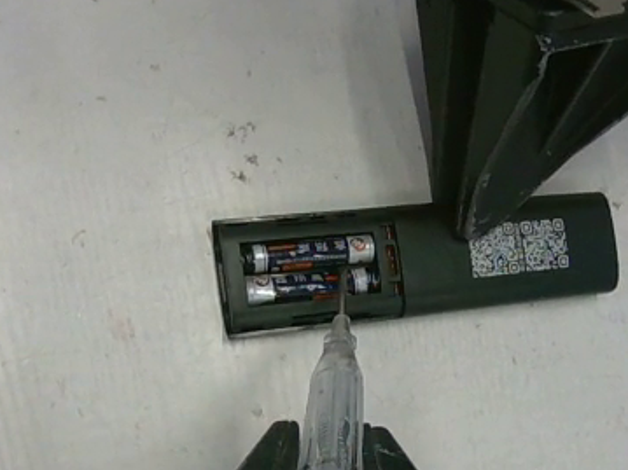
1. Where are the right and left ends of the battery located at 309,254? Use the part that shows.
375,248 and 242,261
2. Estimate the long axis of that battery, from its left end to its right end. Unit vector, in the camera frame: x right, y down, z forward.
(0.97, -0.09, 0.24)
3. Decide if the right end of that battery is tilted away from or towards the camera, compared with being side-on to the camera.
away
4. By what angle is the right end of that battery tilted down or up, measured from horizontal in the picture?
6 degrees up
